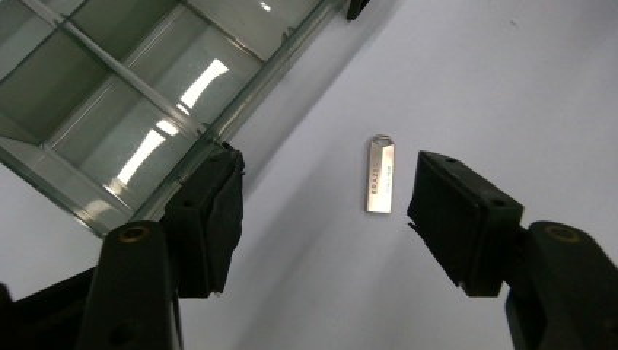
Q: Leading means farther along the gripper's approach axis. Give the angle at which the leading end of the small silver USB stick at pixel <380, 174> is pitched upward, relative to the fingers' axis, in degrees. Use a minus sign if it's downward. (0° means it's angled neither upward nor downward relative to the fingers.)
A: 65
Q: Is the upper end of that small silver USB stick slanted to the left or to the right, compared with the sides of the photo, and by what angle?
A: Right by 2 degrees
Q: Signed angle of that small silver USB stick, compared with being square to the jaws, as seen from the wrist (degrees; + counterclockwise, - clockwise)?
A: -4
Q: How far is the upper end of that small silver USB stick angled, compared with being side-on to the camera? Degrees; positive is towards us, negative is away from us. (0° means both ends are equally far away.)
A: -8
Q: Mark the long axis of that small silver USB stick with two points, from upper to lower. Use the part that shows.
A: <382, 134> and <379, 213>
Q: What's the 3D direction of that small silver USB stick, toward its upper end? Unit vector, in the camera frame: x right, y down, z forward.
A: x=0.07, y=-0.99, z=0.13
